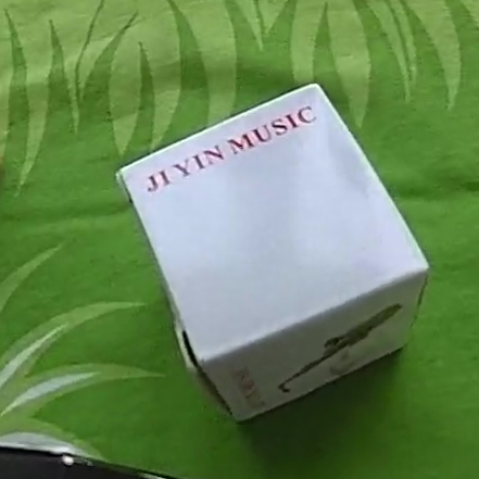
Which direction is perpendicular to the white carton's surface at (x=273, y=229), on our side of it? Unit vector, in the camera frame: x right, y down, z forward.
(-0.12, -0.43, -0.89)
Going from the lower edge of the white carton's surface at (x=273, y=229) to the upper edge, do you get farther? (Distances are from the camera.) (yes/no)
yes
